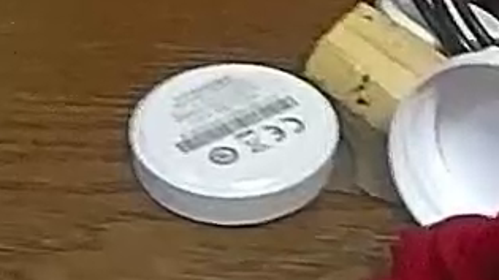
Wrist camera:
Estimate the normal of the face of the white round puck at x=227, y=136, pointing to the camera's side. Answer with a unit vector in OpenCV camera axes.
x=0.01, y=-0.72, z=-0.69
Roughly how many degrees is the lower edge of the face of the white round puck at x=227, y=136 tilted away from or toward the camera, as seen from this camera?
46° toward
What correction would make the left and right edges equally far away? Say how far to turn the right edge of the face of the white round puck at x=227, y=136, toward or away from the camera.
0°
